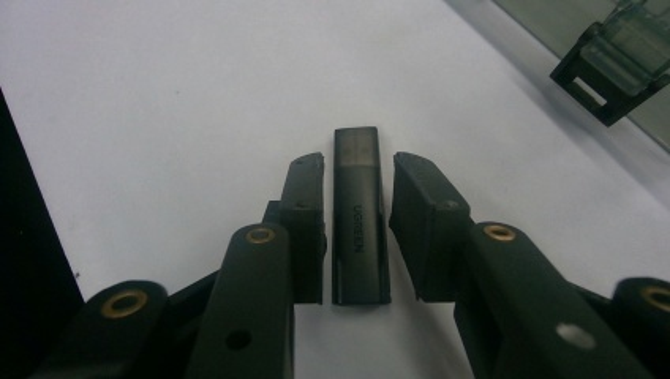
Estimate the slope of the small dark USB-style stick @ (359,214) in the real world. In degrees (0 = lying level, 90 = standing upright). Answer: 2°
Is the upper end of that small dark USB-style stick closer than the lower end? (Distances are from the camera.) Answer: no
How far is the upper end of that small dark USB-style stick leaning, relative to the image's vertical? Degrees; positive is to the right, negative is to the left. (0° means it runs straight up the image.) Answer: -1
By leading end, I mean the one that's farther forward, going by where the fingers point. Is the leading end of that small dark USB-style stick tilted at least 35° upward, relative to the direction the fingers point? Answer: yes
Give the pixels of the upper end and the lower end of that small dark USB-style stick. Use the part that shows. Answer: (358,127) and (360,304)
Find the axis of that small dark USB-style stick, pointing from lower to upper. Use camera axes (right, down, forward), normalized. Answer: x=0.01, y=-0.95, z=0.32
